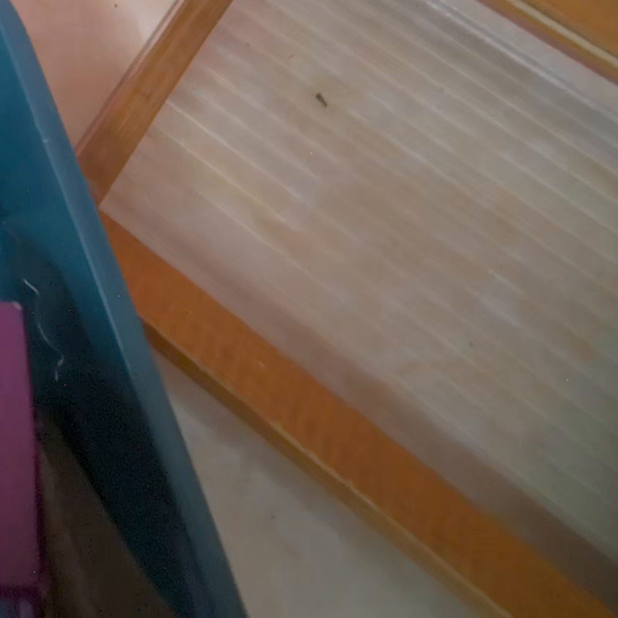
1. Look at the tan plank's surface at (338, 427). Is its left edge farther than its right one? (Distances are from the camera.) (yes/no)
No.
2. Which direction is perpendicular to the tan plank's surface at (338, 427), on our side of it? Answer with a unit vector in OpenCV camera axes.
(0.68, -0.23, -0.70)
